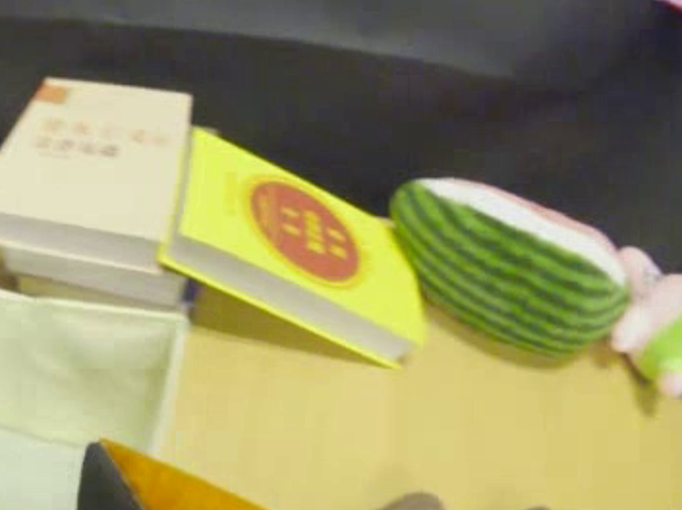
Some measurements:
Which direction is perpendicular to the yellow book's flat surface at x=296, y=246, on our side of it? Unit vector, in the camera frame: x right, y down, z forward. x=0.60, y=-0.64, z=-0.48
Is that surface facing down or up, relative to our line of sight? up
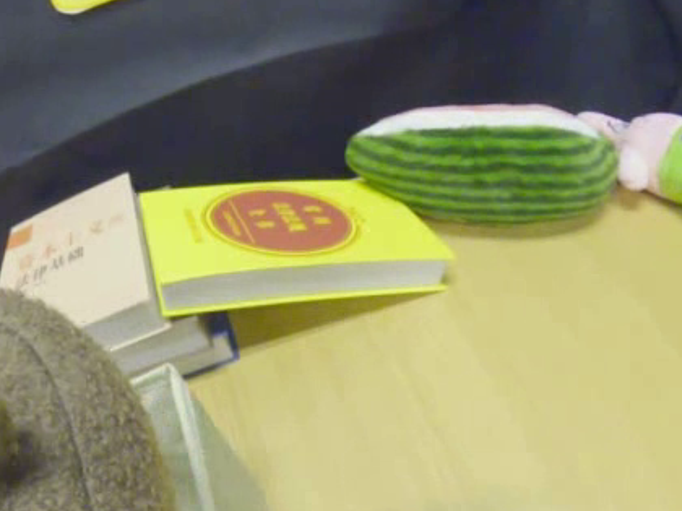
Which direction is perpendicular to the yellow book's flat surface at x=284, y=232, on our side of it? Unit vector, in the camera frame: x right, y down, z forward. x=0.15, y=-0.84, z=-0.53
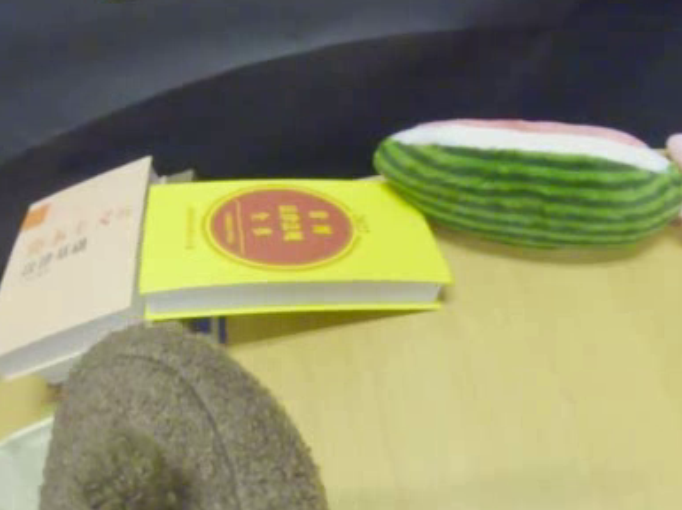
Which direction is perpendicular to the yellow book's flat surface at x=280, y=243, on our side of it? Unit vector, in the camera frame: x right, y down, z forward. x=0.14, y=-0.75, z=-0.64
